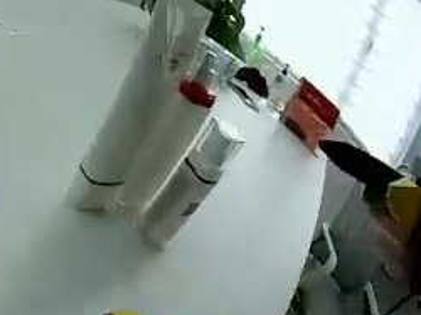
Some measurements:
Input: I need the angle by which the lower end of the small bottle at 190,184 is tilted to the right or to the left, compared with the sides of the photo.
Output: 36 deg to the left.
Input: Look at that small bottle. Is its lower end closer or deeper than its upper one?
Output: Deeper.
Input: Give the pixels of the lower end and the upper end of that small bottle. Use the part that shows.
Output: 145,240 and 230,124
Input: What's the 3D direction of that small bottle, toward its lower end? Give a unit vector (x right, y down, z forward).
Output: [-0.58, 0.76, 0.29]
